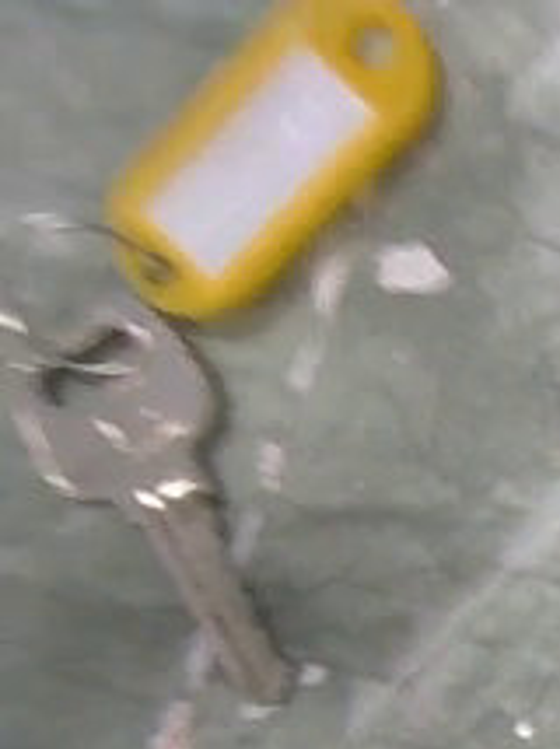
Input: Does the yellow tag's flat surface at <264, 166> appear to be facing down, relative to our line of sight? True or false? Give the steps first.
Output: Normal (right, down, forward): (-0.54, -0.27, -0.80)
Result: False.
